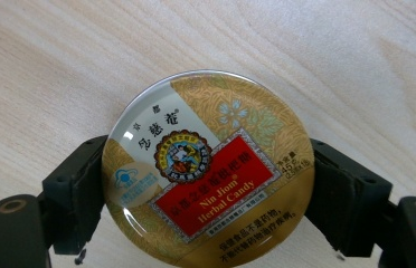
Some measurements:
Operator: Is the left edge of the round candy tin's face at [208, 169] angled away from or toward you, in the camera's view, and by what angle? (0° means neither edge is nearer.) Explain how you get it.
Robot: Normal (right, down, forward): [0.09, 0.23, -0.97]
Result: Toward by 5 degrees
